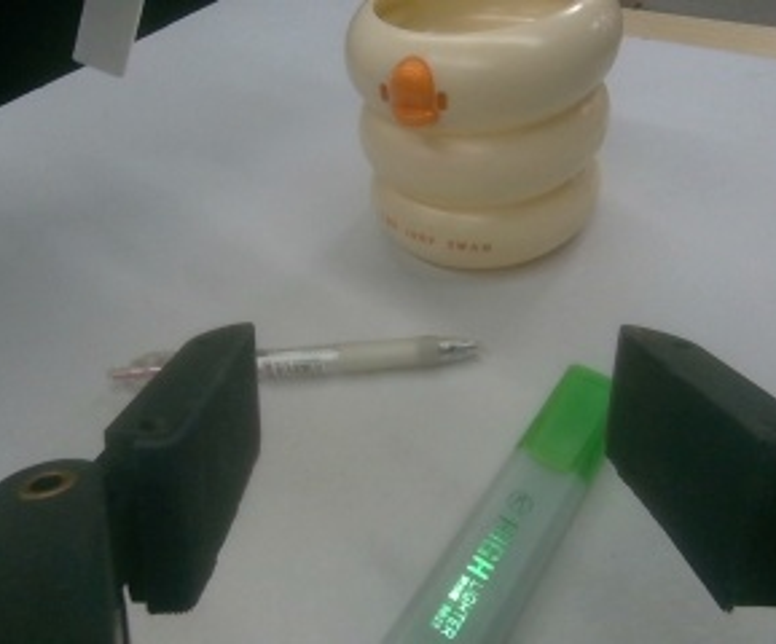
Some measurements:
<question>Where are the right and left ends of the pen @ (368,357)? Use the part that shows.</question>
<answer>(479,348) and (256,367)</answer>
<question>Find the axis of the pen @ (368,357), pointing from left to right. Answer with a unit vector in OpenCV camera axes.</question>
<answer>[0.99, -0.09, -0.08]</answer>
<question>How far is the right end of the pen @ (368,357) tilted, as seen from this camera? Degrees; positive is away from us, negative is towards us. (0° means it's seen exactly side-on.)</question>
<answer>-7</answer>
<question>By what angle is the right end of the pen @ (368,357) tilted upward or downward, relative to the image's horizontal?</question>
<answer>5° upward</answer>
